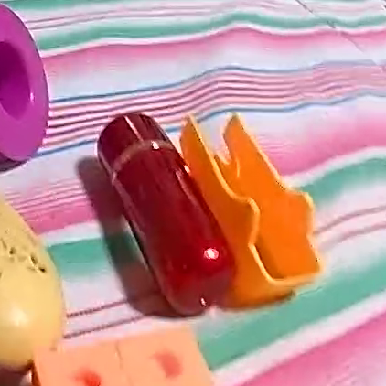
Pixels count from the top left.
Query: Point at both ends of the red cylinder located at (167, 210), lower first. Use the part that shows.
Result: (208, 308) and (118, 115)
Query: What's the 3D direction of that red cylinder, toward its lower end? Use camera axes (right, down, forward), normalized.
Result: (0.40, 0.73, -0.55)
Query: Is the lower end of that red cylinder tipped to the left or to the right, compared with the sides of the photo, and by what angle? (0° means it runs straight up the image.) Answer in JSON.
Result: {"direction": "right", "degrees": 25}
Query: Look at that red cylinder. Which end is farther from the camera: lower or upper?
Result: The upper end
